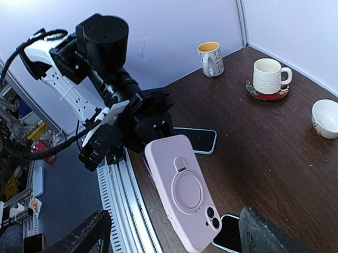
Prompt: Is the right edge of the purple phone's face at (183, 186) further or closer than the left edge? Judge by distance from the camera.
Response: Further

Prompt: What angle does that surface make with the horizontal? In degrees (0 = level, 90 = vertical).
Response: 58°

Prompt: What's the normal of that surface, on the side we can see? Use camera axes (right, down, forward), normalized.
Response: x=0.62, y=-0.41, z=-0.66

